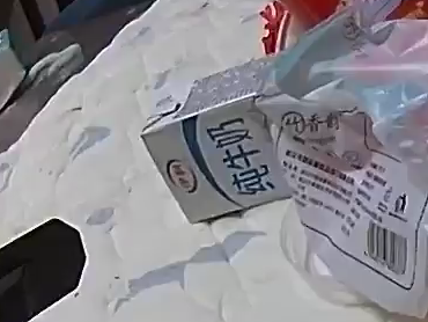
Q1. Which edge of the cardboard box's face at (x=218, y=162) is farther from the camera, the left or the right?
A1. left

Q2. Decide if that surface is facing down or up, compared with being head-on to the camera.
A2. down

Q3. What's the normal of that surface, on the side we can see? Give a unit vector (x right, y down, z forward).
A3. (-0.30, 0.58, -0.76)

